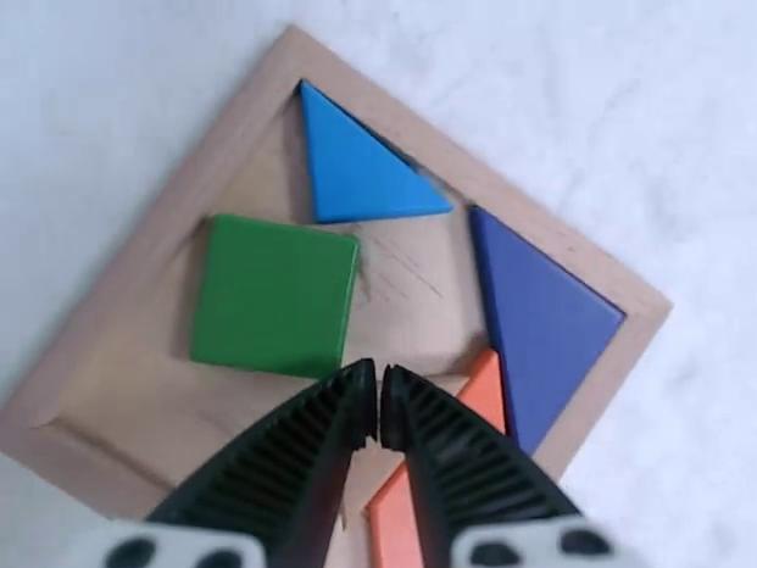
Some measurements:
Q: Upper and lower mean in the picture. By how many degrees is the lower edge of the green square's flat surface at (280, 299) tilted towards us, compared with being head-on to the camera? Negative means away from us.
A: -3
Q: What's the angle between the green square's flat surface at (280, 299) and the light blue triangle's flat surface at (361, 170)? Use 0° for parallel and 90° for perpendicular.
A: 4 degrees
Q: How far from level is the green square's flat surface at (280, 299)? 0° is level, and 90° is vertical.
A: 4 degrees
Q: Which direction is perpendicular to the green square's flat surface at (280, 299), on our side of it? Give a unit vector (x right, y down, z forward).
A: x=0.02, y=0.02, z=-1.00
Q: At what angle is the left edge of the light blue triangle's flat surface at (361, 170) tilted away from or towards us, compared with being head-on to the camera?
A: towards us by 3 degrees
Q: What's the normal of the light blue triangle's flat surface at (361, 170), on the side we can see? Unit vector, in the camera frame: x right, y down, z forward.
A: x=0.08, y=-0.02, z=-1.00
